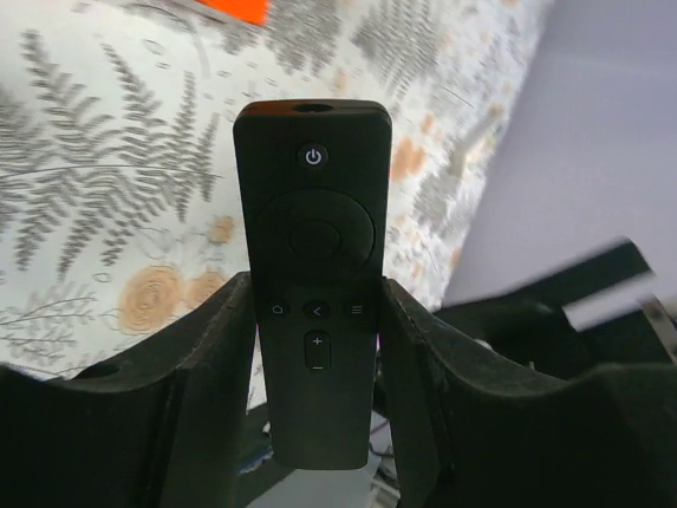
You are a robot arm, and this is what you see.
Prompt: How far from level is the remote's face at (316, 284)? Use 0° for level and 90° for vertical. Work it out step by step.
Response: Normal (right, down, forward): [0.05, 0.55, -0.83]
Up: [0.82, 0.37, -0.44]
Result: 53 degrees

